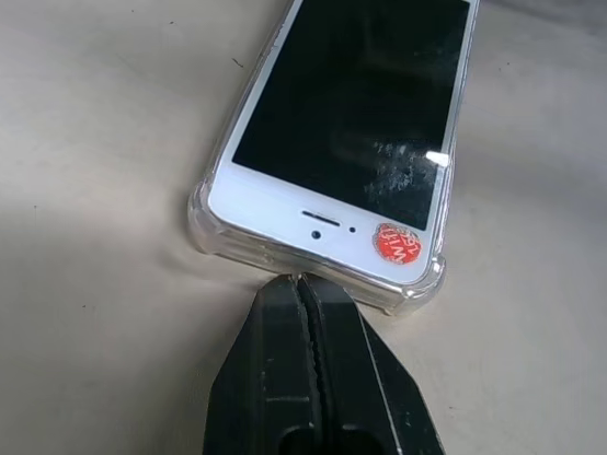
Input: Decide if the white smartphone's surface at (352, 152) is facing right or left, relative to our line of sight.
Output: right
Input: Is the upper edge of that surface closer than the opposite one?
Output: no
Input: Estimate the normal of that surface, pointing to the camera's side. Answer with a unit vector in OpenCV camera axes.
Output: [0.24, -0.46, -0.85]
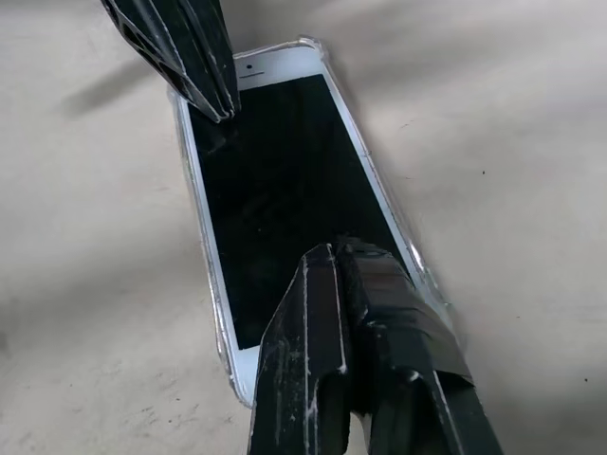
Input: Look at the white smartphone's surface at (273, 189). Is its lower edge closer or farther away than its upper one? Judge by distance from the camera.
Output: closer
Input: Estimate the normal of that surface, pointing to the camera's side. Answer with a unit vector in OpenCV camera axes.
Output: [-0.04, -0.38, -0.92]
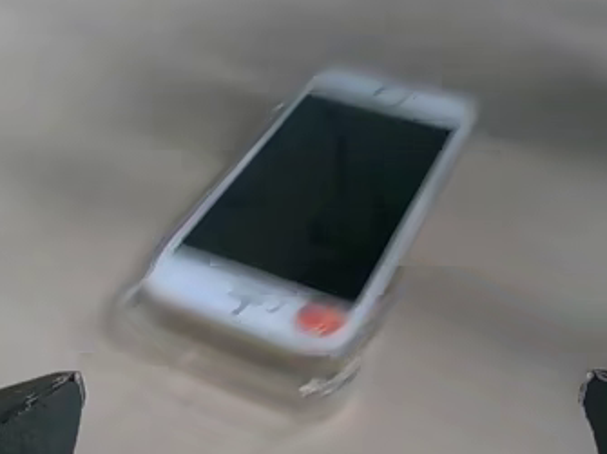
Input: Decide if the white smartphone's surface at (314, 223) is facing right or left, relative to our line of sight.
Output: right
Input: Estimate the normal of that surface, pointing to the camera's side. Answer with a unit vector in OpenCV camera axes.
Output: [0.15, -0.78, -0.61]
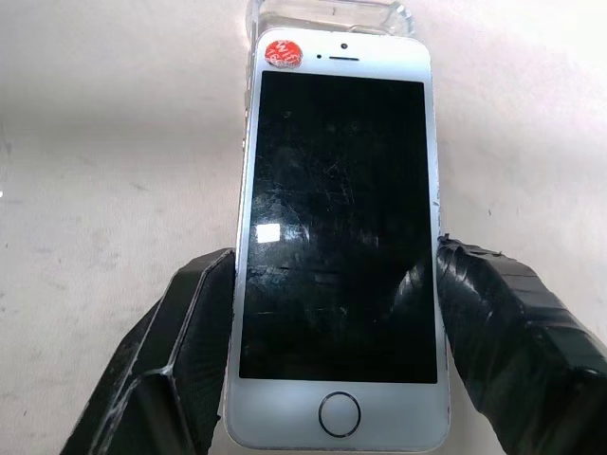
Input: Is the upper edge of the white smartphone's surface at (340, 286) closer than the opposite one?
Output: no
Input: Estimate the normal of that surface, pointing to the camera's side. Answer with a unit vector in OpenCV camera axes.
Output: [0.06, -0.29, -0.95]
